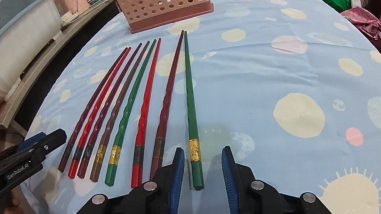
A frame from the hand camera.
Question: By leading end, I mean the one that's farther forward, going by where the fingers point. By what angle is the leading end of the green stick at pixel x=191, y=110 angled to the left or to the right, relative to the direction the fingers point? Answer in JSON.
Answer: {"direction": "left", "degrees": 7}

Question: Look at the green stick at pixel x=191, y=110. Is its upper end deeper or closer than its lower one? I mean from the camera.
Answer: Deeper

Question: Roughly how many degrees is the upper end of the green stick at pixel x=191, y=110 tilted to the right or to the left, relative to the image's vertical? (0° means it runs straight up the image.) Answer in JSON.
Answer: {"direction": "left", "degrees": 5}

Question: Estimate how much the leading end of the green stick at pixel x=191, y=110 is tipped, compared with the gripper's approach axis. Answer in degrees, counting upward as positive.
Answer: 36

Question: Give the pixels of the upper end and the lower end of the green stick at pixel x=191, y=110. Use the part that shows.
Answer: x=185, y=31 and x=198, y=190

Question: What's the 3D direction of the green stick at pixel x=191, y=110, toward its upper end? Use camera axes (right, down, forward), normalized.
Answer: (-0.06, -0.76, 0.65)

